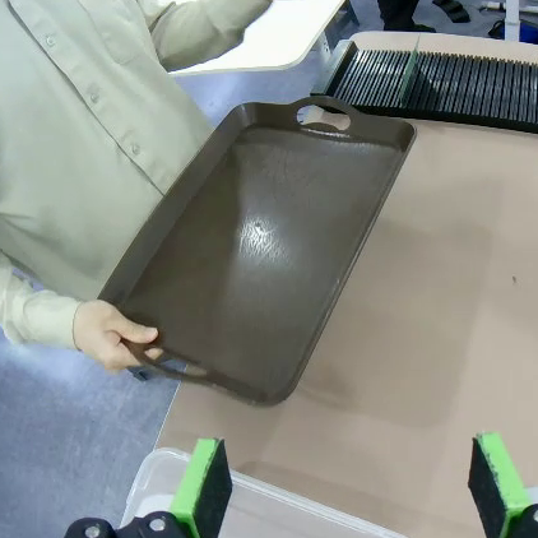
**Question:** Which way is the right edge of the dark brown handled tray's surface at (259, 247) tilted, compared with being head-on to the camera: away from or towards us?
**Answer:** Towards.

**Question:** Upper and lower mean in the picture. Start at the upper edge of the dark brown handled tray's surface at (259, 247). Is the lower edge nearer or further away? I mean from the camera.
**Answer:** Nearer.

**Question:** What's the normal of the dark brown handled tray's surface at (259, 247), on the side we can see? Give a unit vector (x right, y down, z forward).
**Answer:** x=-0.34, y=-0.49, z=-0.80

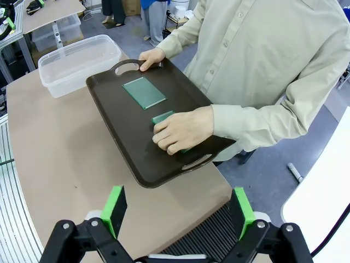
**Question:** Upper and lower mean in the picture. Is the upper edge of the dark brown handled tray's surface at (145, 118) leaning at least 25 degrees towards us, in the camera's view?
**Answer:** No.

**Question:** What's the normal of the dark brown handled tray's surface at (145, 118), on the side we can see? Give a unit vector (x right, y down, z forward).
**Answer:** x=0.12, y=-0.56, z=-0.82

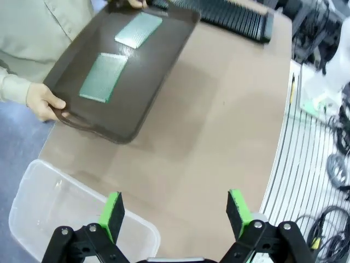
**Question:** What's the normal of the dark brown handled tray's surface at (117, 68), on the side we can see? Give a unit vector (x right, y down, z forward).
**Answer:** x=-0.02, y=-0.28, z=-0.96

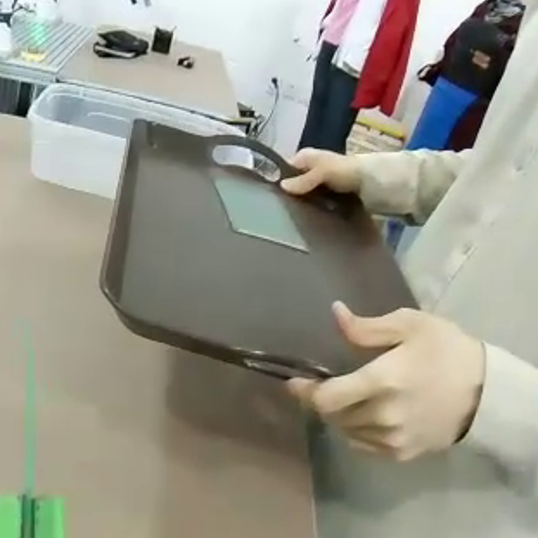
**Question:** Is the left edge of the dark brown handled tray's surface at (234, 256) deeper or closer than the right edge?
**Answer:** Closer.

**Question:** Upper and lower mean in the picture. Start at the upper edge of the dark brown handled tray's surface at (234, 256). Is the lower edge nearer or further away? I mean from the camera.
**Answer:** Nearer.

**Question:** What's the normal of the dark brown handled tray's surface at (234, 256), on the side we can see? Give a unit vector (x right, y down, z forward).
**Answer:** x=0.38, y=-0.82, z=-0.43

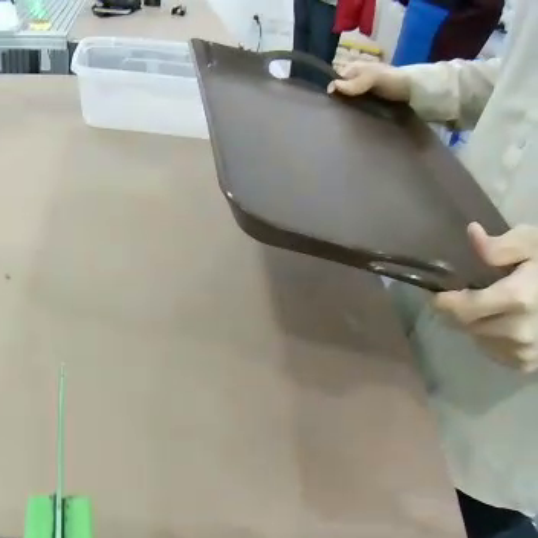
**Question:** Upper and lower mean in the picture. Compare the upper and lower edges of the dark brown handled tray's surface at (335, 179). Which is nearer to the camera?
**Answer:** Lower.

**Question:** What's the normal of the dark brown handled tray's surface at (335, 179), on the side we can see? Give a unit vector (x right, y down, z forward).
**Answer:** x=0.32, y=-0.76, z=-0.56

